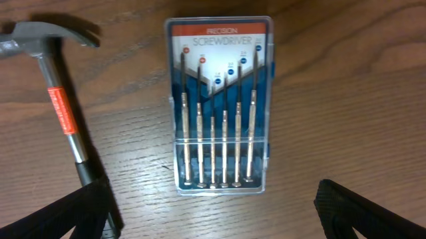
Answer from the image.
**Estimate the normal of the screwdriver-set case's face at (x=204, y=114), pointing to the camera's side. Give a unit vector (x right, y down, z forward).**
x=0.02, y=0.23, z=-0.97

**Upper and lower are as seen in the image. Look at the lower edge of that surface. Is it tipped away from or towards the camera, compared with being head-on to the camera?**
Away

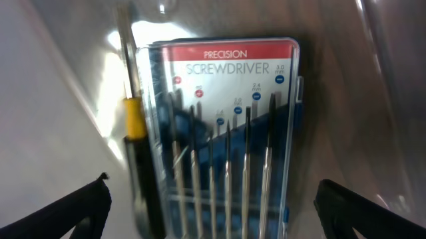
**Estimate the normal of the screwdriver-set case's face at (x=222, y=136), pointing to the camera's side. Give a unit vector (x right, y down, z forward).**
x=-0.20, y=0.32, z=-0.93

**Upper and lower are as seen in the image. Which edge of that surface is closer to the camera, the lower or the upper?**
Upper

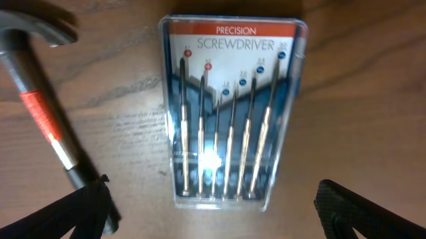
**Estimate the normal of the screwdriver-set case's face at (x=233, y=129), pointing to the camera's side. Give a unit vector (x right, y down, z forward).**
x=-0.04, y=0.46, z=-0.89

